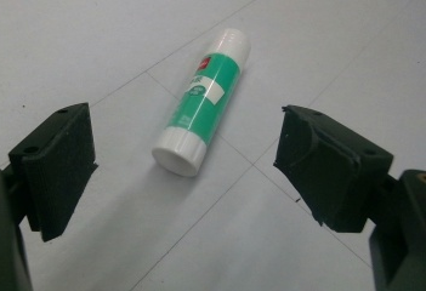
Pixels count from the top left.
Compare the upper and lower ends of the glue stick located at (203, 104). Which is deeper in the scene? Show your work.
Ends: upper (239, 30); lower (170, 171)
Axis, lower to upper (right, down, forward): x=0.34, y=-0.80, z=0.49
Result: upper
